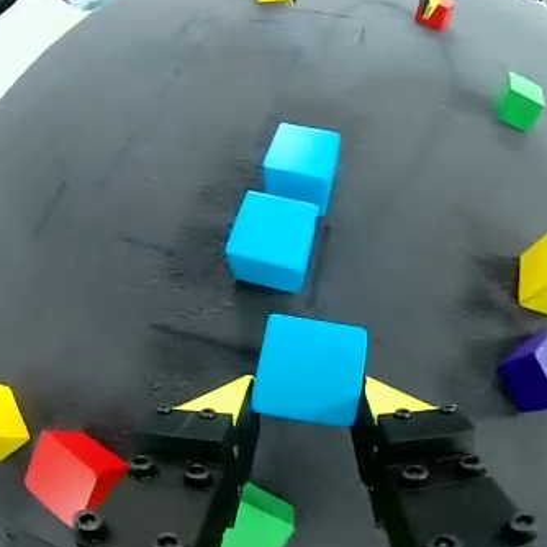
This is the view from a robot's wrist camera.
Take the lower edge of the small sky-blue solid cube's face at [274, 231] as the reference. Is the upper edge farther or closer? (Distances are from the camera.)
Farther
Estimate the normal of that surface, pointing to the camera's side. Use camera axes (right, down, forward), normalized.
(-0.03, -0.37, -0.93)
